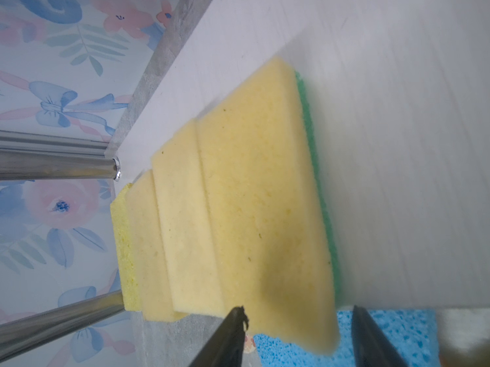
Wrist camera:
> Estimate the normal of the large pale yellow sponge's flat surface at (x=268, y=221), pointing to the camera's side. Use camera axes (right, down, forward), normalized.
(-0.78, 0.01, -0.63)
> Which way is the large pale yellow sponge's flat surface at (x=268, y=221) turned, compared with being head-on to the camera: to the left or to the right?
Left.
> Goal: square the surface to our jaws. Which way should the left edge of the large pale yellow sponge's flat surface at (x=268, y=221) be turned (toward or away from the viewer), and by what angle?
Turn it toward the viewer by 38 degrees.
